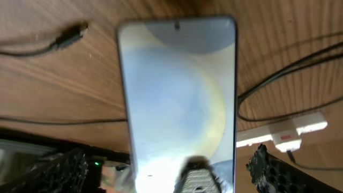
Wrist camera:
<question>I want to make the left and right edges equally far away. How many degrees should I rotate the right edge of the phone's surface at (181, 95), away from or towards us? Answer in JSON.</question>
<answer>{"turn": "towards", "degrees": 5}</answer>
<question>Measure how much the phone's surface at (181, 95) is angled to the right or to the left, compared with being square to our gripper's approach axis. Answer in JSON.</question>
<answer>{"direction": "right", "degrees": 2}</answer>
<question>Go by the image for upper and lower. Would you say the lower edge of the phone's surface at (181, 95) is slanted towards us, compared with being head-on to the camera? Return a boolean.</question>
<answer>False</answer>
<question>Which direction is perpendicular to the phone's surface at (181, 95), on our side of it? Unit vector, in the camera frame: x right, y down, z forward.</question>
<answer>x=0.02, y=0.24, z=-0.97</answer>
